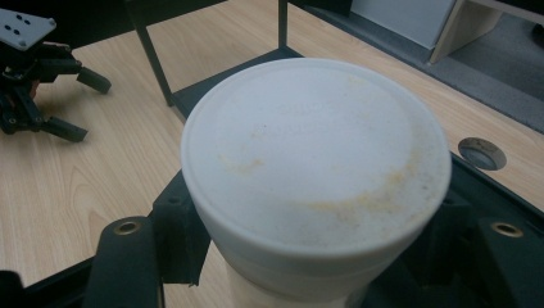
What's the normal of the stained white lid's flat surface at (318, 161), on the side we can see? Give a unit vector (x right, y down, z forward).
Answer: [-0.01, -0.62, -0.78]
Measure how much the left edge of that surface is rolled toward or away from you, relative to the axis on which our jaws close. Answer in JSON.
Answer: {"direction": "away", "degrees": 1}
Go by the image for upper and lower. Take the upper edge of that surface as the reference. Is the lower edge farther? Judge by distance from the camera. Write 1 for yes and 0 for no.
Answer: 0
